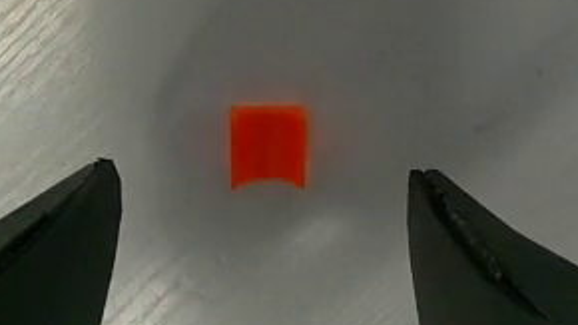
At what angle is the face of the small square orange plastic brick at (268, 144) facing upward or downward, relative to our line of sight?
15° down.

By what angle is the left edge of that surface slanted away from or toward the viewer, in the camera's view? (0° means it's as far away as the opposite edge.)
1° toward.

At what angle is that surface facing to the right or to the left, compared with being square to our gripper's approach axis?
4° right.

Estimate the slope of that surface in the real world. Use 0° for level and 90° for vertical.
4°.

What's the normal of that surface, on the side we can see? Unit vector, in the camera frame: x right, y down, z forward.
[0.04, 0.29, -0.96]

